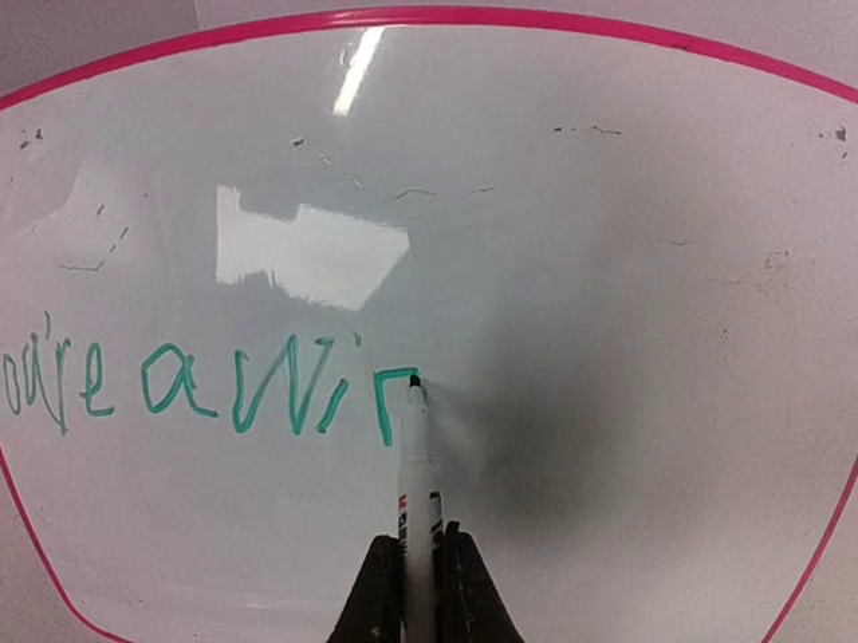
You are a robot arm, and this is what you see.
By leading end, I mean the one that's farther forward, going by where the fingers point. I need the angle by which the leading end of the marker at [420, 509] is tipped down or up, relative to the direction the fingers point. 7° down
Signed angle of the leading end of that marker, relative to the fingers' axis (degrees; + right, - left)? -1
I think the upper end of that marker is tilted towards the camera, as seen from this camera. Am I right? no
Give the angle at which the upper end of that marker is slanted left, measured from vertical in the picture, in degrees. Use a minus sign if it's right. 2
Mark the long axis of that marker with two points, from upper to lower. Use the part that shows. [415, 375] and [425, 642]
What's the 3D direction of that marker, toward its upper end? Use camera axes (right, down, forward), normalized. (-0.04, -0.33, 0.94)
